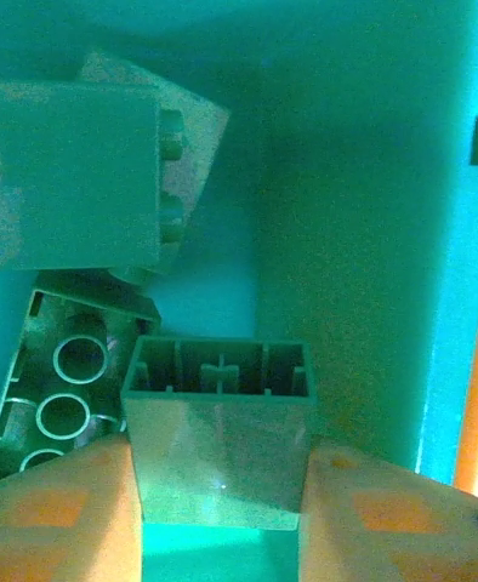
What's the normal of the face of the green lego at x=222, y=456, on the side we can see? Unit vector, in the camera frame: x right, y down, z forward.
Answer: [0.00, 0.43, -0.90]
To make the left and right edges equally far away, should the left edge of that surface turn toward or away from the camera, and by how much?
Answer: turn it toward the camera by 3 degrees
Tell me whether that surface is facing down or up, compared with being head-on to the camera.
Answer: down
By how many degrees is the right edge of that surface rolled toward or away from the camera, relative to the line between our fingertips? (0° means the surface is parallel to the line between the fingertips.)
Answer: toward by 2 degrees
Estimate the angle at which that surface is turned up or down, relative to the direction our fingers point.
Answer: up by 1 degree
